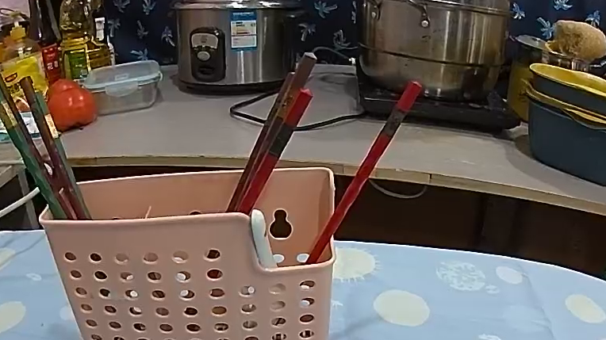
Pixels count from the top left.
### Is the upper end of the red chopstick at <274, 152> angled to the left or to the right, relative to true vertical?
Right

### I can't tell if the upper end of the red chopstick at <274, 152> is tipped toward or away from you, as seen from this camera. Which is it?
Toward

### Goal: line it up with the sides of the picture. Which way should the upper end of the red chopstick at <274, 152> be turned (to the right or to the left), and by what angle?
Turn it 28 degrees left

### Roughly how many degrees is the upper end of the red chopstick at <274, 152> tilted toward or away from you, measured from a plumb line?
6 degrees toward

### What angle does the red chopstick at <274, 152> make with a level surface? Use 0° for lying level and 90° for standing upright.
63 degrees

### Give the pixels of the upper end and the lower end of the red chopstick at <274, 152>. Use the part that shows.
<308, 90> and <241, 215>

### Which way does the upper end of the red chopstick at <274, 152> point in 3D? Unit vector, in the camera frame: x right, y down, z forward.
x=0.46, y=-0.79, z=-0.40

